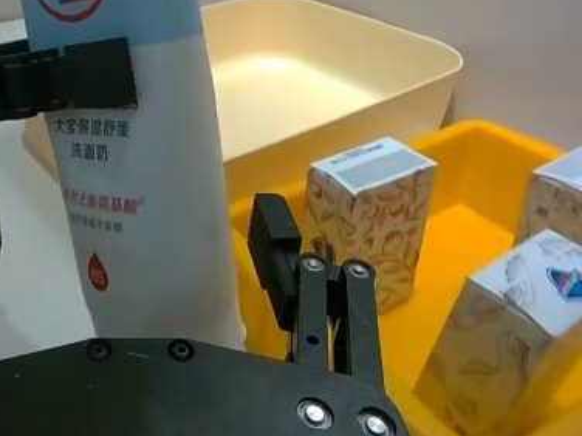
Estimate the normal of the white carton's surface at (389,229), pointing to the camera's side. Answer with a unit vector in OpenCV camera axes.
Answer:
[0.63, 0.49, -0.61]
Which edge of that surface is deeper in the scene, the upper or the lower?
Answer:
Lower
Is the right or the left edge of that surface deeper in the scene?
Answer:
Right
